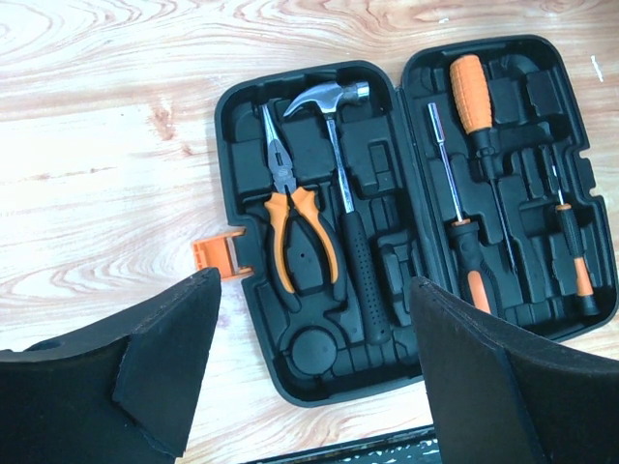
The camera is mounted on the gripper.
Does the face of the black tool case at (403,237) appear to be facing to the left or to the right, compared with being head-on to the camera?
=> To the right
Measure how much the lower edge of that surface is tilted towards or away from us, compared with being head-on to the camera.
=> Towards us by 2 degrees
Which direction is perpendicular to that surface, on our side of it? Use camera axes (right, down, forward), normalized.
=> [0.08, -0.04, -1.00]
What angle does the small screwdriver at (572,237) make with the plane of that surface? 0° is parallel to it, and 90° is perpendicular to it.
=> 3 degrees
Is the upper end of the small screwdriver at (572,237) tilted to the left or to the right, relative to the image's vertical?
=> To the left
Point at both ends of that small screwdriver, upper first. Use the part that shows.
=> (552,164) and (593,315)
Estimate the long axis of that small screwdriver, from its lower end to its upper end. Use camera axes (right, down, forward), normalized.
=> [-0.21, -0.97, 0.08]
